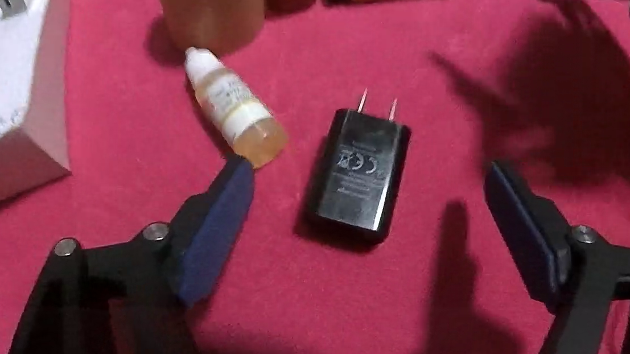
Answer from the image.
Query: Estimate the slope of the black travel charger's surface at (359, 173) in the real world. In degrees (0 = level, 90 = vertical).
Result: 2 degrees
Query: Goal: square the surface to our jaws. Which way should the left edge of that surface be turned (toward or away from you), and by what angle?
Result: Turn it 6 degrees away from me
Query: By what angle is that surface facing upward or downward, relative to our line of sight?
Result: 20 degrees up
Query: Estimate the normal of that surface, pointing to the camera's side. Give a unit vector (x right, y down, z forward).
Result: x=-0.01, y=-0.33, z=-0.95
